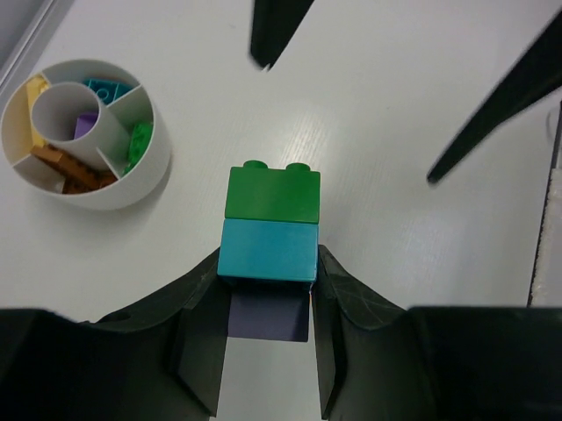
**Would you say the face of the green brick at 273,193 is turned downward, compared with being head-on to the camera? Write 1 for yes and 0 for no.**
0

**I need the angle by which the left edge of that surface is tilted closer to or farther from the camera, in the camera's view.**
farther by 2 degrees

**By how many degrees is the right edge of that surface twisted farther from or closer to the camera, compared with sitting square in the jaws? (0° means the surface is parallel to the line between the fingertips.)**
0 degrees

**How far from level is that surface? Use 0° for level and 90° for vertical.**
10 degrees

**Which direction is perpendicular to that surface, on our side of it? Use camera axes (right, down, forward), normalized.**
(-0.01, -0.38, -0.92)

